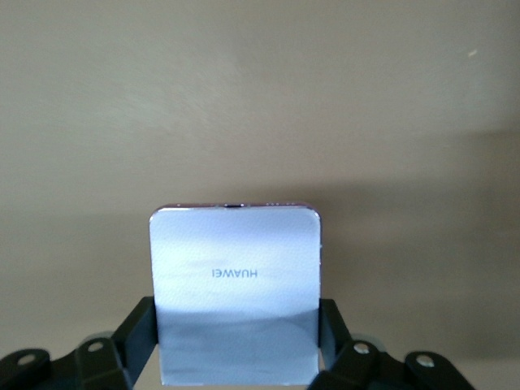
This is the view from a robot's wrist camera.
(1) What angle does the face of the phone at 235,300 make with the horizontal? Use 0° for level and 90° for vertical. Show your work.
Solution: Normal (right, down, forward): x=-0.04, y=0.14, z=-0.99
Up: x=0.03, y=0.15, z=-0.99
Result: 4°
